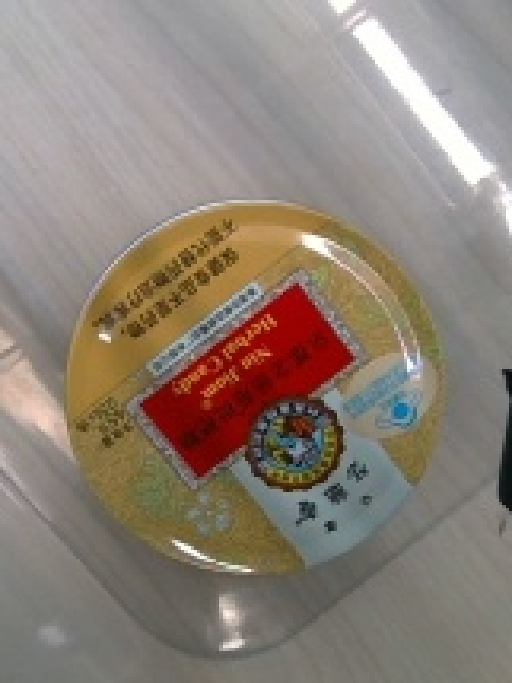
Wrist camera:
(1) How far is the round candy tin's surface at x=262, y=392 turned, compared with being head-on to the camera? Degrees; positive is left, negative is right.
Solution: -7
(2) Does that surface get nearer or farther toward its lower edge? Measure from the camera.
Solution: farther
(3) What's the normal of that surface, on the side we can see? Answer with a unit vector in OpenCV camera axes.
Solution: (0.11, 0.12, -0.99)
